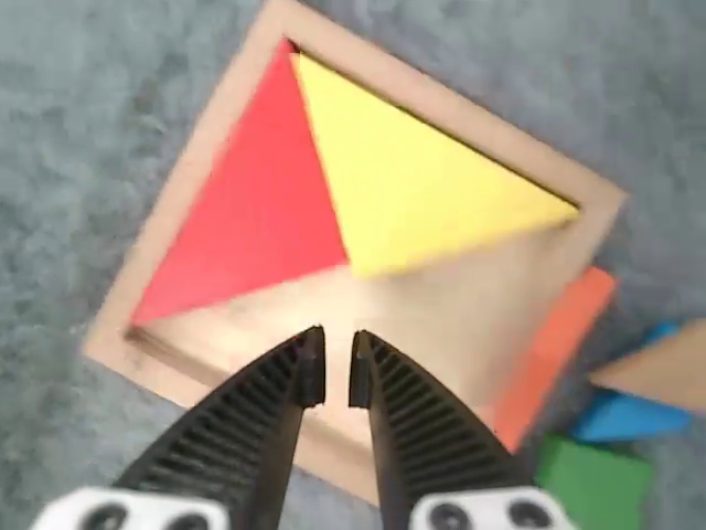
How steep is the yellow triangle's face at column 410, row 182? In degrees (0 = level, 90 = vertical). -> 3°.
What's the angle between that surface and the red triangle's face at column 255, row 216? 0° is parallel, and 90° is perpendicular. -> 3°.
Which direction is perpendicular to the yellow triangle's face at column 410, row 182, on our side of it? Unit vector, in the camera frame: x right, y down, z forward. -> [-0.04, 0.08, -1.00]
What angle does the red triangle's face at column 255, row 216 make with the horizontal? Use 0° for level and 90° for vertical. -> 1°.
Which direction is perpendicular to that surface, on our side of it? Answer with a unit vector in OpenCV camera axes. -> [-0.01, 0.11, -0.99]
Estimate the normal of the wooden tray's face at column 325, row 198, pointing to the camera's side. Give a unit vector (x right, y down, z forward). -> [-0.03, 0.09, -1.00]
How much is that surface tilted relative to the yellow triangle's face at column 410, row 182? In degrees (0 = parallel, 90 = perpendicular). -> 1°.
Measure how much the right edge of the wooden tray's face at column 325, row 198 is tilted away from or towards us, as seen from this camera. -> Towards by 5°.
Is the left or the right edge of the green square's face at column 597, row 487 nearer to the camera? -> Left.
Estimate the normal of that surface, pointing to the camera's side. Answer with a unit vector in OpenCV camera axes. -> [0.10, 0.07, -0.99]
